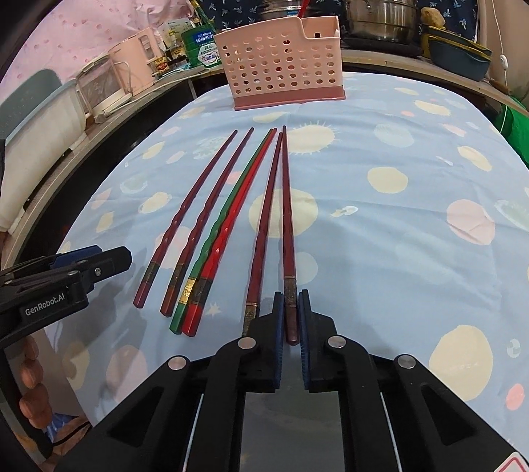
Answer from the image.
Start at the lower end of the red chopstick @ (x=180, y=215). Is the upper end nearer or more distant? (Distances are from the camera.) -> More distant.
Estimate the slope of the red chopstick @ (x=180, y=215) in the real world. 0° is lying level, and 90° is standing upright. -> 0°.
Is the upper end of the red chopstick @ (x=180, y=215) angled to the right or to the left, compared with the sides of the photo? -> Right.
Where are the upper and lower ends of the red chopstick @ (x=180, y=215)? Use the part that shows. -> (x=237, y=130) and (x=136, y=307)
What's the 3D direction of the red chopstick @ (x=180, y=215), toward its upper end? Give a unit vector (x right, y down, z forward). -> (0.25, -0.81, 0.54)
